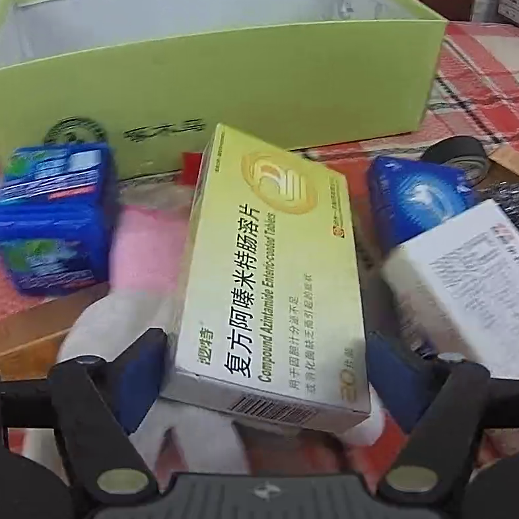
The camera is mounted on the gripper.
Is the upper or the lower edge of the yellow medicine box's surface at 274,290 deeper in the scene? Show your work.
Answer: Normal (right, down, forward): [0.37, -0.58, -0.73]
Result: upper
